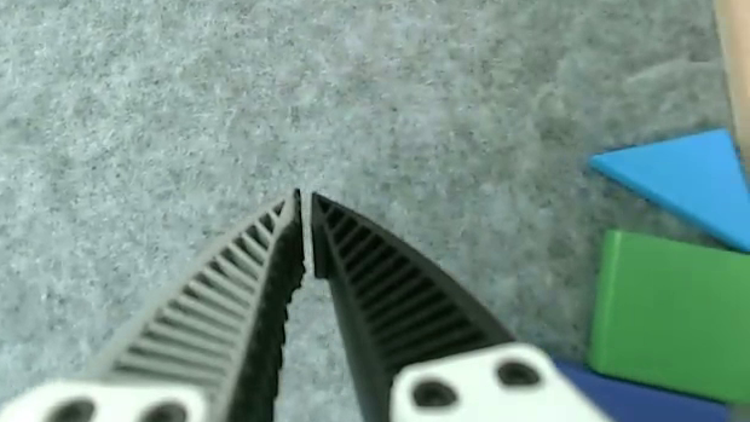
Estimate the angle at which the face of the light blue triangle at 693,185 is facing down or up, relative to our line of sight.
up by 6 degrees
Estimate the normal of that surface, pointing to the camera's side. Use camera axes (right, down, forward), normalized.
[-0.20, -0.04, -0.98]
